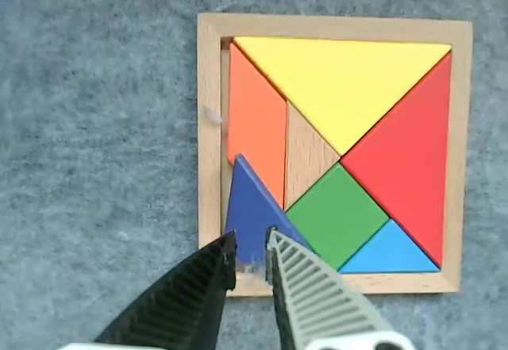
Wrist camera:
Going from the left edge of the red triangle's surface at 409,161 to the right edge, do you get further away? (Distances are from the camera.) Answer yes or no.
yes

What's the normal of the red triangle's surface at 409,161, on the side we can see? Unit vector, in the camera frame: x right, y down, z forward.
[0.07, 0.02, -1.00]

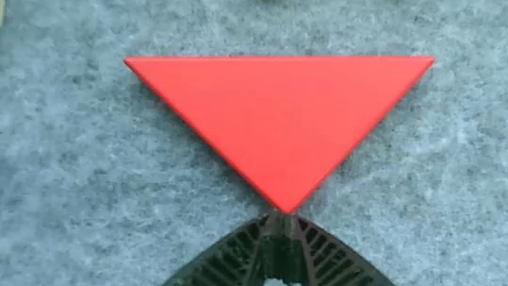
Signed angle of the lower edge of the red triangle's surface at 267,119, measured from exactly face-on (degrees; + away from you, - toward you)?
-14

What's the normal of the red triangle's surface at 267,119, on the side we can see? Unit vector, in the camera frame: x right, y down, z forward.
[-0.08, -0.19, -0.98]

